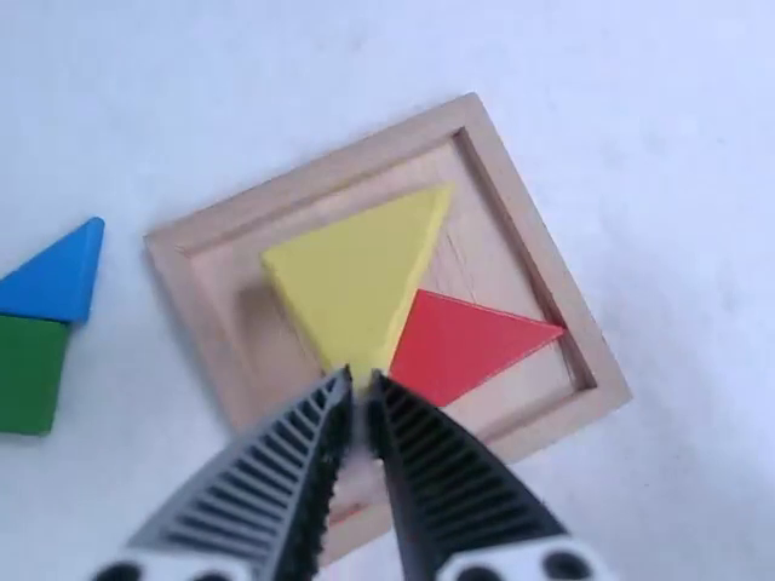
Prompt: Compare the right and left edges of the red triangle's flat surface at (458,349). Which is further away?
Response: right

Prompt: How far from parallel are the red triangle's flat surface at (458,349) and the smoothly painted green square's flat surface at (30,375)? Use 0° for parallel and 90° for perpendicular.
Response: 3 degrees

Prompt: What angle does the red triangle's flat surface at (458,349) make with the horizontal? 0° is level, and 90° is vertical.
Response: 3 degrees

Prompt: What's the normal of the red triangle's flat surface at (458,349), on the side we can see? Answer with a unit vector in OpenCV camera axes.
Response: [0.10, -0.14, -0.98]

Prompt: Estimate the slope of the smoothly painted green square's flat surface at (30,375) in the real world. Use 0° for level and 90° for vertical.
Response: 1 degree

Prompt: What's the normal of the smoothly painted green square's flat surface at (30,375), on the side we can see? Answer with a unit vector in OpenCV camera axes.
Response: [0.09, -0.08, -0.99]

